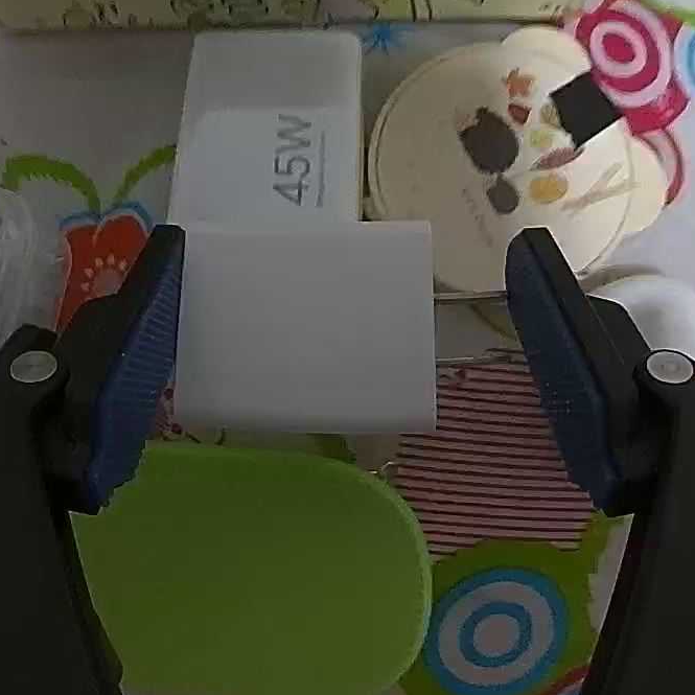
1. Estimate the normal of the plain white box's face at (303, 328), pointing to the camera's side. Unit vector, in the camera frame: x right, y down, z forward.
[-0.04, -0.08, -1.00]
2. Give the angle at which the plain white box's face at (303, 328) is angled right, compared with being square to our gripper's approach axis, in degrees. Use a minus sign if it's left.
-3
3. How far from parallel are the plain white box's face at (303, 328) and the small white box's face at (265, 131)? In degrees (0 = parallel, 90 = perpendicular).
2°
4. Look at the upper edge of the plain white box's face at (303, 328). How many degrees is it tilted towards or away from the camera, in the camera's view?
Away by 6°
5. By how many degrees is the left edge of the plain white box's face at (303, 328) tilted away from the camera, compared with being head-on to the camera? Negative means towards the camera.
6
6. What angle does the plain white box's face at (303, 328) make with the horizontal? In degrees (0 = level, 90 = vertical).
0°
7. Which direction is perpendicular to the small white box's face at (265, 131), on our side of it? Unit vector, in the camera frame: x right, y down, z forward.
[-0.06, -0.10, -0.99]
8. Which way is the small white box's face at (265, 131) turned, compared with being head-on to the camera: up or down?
Up
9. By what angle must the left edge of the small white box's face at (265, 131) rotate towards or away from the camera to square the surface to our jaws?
Turn it towards the camera by 3°
